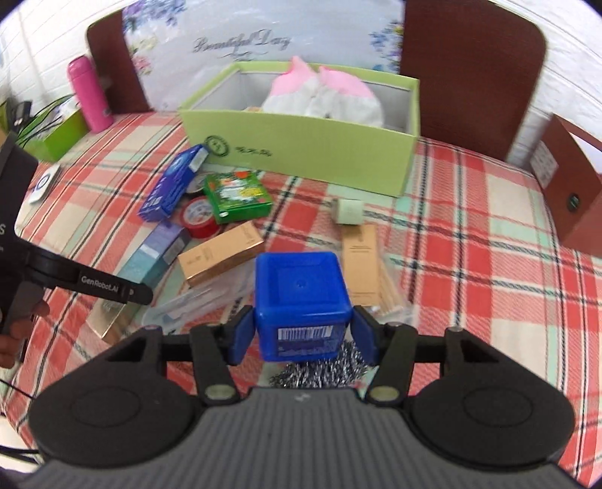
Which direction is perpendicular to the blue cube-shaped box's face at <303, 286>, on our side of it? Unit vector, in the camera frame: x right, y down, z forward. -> (0.02, -0.75, -0.66)
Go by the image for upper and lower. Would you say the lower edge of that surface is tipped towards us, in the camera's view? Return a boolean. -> true
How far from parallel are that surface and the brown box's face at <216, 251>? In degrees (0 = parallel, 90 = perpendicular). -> 16°
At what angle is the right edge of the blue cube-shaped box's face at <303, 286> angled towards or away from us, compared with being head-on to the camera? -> 2° away from us
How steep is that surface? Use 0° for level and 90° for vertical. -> 17°
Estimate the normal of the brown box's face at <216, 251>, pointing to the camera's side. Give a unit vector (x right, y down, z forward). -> (-0.04, -0.54, -0.84)
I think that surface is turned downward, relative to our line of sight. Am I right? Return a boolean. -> false
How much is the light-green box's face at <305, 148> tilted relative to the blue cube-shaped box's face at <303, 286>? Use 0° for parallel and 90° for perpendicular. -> 72°
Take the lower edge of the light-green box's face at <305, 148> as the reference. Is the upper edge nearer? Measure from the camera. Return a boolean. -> true
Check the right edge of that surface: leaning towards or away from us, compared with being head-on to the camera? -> towards us
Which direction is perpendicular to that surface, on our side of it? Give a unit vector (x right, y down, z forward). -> (-0.31, 0.82, -0.47)
